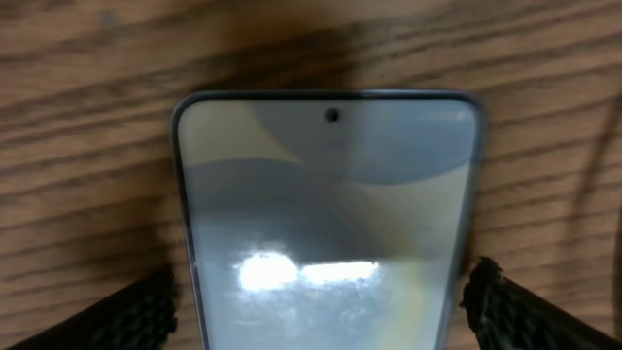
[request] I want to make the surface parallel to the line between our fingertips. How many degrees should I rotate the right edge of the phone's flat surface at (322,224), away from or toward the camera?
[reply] turn it 3° toward the camera
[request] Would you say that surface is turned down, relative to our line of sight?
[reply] yes
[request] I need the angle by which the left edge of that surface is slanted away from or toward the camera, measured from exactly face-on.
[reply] 6° toward
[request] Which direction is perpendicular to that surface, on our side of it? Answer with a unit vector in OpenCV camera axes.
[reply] [0.06, 0.33, -0.94]
